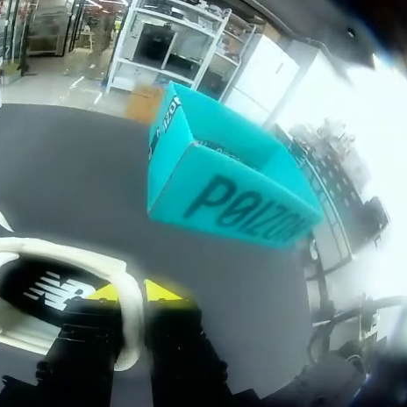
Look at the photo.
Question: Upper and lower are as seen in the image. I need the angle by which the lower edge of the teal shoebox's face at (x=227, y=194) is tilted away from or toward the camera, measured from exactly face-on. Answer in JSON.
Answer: {"direction": "away", "degrees": 49}

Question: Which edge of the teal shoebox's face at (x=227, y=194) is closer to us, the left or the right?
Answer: left

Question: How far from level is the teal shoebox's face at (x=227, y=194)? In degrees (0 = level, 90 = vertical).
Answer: 89°

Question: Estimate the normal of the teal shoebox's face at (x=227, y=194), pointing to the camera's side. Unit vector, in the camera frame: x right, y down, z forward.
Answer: [0.13, 0.77, -0.62]

